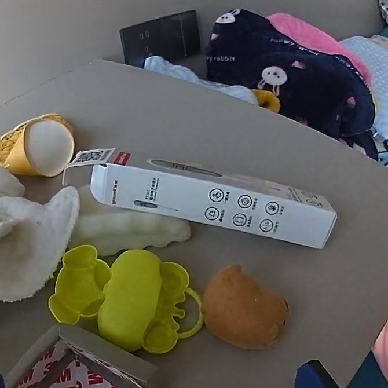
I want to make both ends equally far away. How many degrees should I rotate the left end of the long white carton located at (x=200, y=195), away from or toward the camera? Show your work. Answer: Ends: left (x=64, y=171); right (x=334, y=227)
Axis, right to left (right, down, forward): x=-0.98, y=-0.19, z=-0.06
Result: turn it 5 deg away from the camera
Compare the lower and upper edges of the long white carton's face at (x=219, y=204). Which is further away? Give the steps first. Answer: Normal (right, down, forward): x=-0.01, y=0.33, z=-0.94
Result: the lower edge
